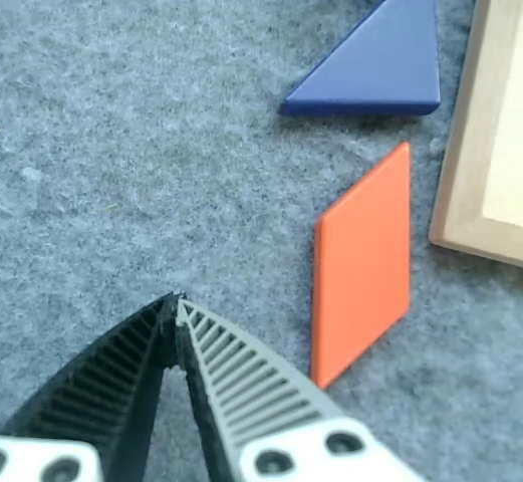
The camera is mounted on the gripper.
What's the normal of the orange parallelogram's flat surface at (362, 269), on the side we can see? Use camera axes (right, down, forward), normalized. (0.16, -0.07, -0.98)
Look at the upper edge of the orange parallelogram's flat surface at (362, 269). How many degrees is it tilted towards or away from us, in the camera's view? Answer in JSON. {"direction": "away", "degrees": 1}
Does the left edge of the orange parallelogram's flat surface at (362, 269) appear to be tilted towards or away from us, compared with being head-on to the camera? Towards.
